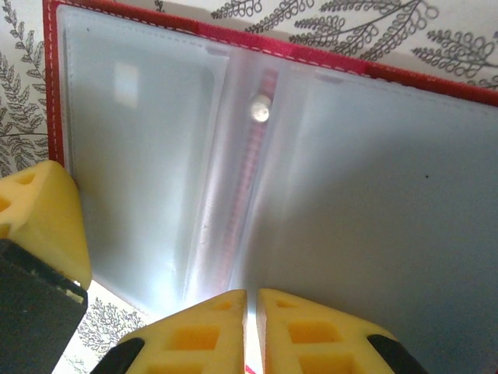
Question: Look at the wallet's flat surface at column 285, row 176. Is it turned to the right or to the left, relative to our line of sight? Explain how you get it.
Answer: Normal (right, down, forward): x=-0.42, y=0.29, z=-0.86
Result: left

